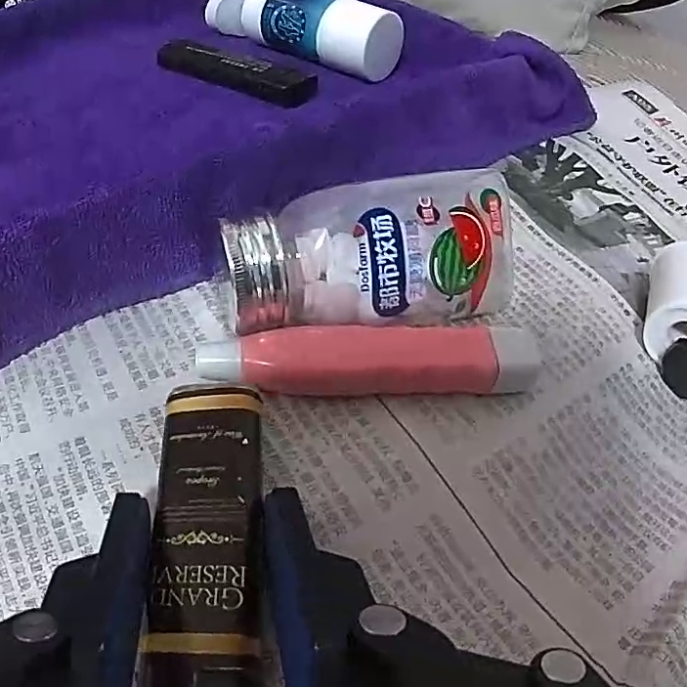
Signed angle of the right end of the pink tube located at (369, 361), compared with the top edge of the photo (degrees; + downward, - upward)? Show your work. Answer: Ends: right (540, 363); left (196, 360)
Result: 1
